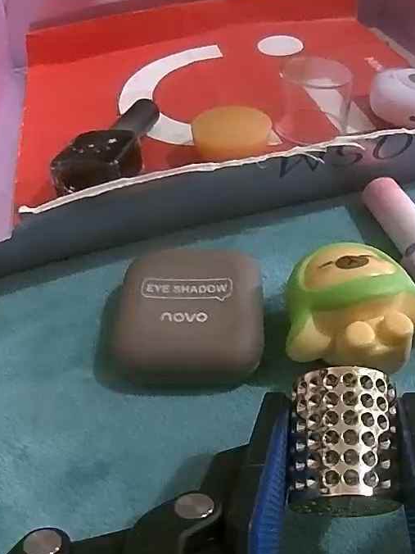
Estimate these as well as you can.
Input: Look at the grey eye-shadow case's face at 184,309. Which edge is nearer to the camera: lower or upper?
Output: Lower.
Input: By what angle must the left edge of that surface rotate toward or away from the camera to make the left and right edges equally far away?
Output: Turn it toward the camera by 7 degrees.
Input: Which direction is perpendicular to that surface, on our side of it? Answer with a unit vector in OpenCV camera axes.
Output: x=-0.05, y=-0.67, z=-0.74
